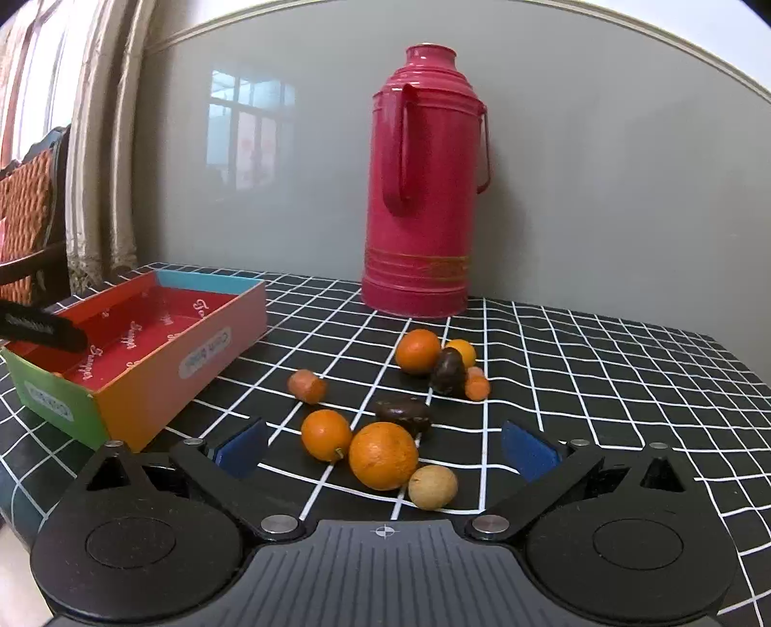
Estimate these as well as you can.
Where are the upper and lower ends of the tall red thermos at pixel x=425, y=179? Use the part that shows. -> x=437, y=44 and x=410, y=317
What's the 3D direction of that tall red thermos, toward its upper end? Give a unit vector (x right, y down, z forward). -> x=0.08, y=-0.93, z=-0.35
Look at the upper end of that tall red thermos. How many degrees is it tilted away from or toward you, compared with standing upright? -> 0°.
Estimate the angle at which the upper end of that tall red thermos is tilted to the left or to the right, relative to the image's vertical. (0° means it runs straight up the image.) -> To the right by 6°.
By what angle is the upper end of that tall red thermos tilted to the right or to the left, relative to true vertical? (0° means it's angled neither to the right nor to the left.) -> To the right by 1°.
